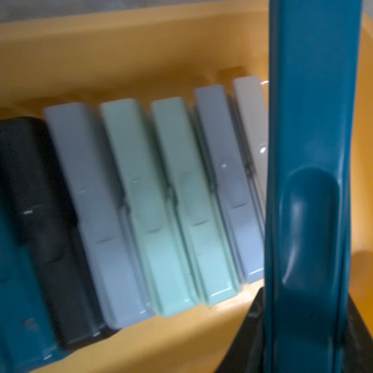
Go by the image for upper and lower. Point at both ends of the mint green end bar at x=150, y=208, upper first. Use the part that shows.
x=121, y=99 and x=179, y=314
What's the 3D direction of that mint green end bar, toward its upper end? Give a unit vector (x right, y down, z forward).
(-0.24, -0.97, -0.04)
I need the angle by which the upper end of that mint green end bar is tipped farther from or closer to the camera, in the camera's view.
Closer by 5 degrees
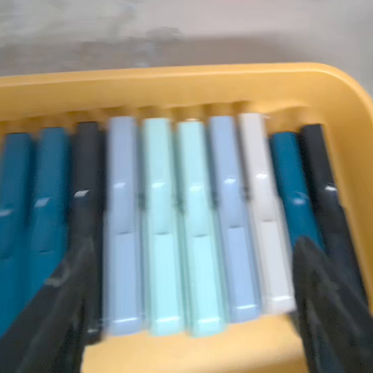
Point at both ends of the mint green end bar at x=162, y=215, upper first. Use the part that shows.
x=156, y=118 and x=168, y=335
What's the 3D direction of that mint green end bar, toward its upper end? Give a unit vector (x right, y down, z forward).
(-0.09, -0.99, 0.04)
